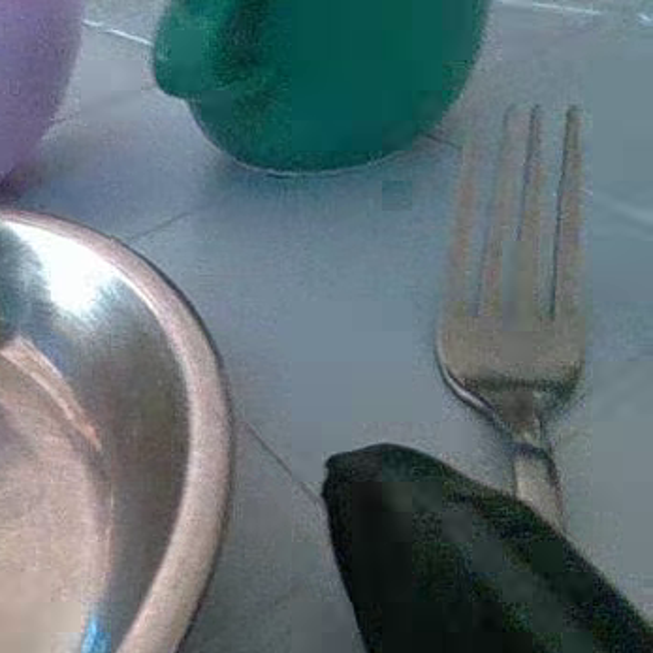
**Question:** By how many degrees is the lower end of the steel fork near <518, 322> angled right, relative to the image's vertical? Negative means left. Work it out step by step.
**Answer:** Ends: lower <520, 524>; upper <515, 107>
Result: 1

